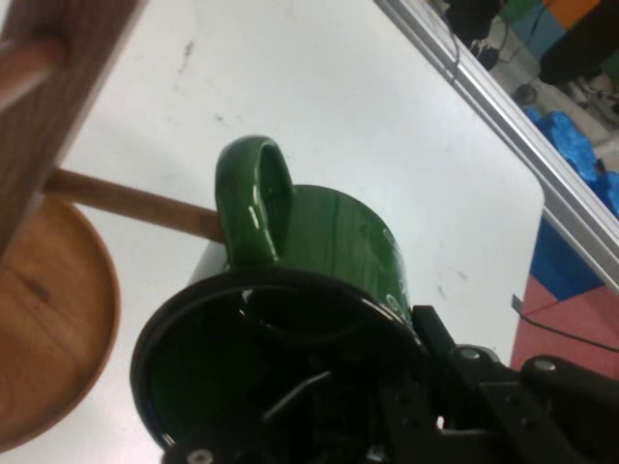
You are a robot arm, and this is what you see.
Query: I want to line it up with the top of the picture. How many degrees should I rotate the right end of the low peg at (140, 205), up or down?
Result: Turn it up by 16 degrees
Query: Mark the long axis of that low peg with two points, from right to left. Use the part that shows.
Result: (226, 230) and (46, 179)
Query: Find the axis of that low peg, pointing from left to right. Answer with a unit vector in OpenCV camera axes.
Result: [0.96, 0.27, -0.04]
